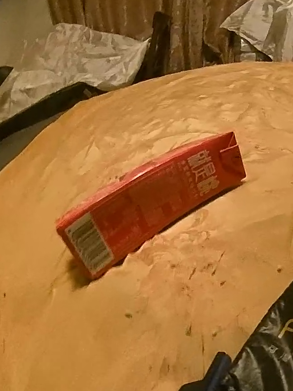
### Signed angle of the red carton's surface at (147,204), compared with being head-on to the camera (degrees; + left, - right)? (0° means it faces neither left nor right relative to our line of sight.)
-19

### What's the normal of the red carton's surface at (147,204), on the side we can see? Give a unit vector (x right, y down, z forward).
[0.32, 0.04, -0.95]

